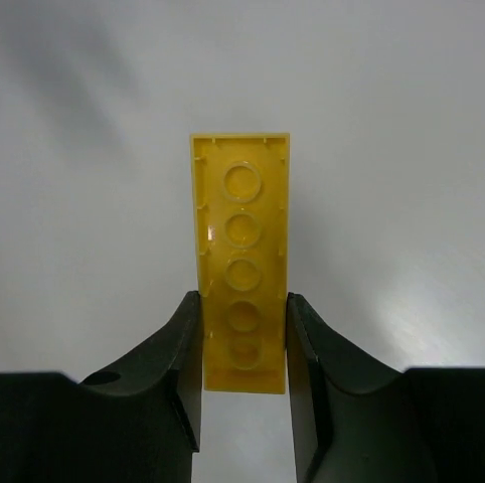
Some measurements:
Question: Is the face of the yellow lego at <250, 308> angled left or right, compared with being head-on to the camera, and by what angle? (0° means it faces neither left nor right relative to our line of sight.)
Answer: 5 deg left

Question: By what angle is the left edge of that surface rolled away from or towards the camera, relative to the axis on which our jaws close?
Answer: 4 deg away

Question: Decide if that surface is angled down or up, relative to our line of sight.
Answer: Down

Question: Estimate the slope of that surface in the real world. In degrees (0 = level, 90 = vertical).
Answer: 22 deg

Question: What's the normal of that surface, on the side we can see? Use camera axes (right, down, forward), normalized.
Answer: x=-0.10, y=0.21, z=-0.97

